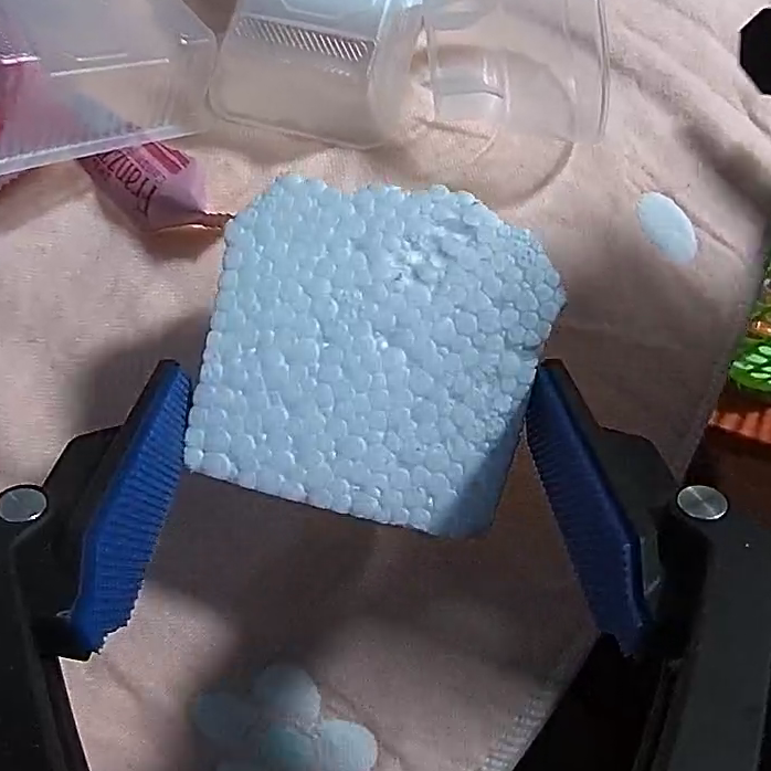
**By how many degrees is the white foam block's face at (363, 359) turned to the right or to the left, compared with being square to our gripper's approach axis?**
2° to the left.

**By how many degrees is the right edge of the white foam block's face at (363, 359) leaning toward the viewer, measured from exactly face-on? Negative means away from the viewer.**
0

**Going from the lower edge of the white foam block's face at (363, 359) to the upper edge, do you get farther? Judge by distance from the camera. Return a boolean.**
True

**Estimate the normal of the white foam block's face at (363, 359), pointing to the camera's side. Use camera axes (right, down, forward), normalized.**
[0.02, -0.14, -0.99]

